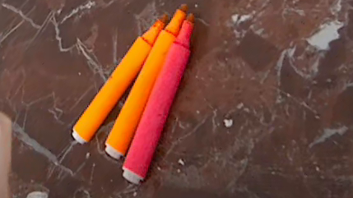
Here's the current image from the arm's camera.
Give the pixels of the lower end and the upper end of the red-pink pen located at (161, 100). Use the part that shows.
(130, 182) and (190, 21)
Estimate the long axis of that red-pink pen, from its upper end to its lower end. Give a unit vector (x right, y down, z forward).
x=-0.39, y=0.91, z=-0.16
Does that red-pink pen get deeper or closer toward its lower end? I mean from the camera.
closer
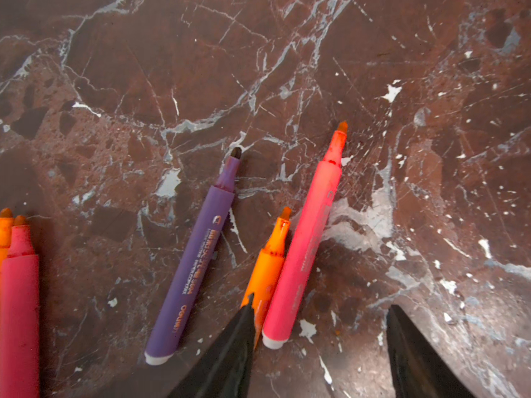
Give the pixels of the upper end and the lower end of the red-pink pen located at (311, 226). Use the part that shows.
(345, 121) and (271, 348)
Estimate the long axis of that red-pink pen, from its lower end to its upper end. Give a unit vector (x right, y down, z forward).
x=0.34, y=-0.94, z=-0.01
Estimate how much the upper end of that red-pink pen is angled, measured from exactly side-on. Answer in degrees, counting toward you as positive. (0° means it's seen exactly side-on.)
3
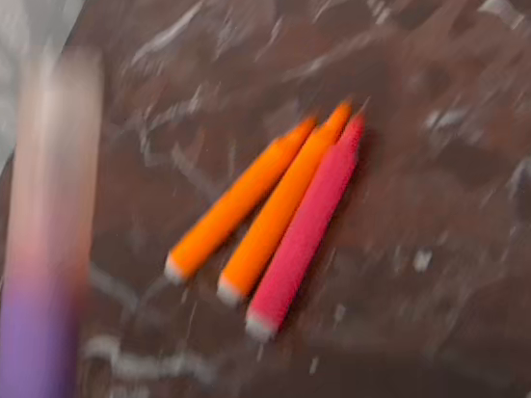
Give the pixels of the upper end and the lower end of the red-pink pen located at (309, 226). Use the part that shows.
(363, 114) and (255, 338)
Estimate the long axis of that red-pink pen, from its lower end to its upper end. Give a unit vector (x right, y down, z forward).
x=0.46, y=-0.84, z=0.28
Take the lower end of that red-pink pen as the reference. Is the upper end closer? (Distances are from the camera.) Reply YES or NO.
NO
